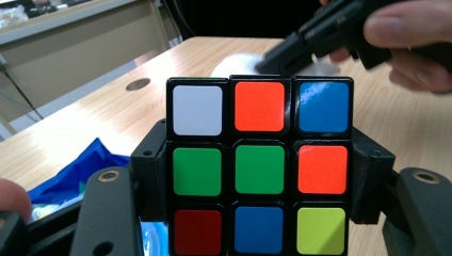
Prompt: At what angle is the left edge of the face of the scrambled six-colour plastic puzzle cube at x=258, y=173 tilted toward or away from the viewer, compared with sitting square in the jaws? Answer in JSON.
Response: {"direction": "away", "degrees": 3}

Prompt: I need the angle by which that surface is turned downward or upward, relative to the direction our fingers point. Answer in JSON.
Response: {"direction": "up", "degrees": 15}

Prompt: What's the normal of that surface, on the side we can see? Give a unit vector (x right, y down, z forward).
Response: (-0.05, 0.07, -1.00)

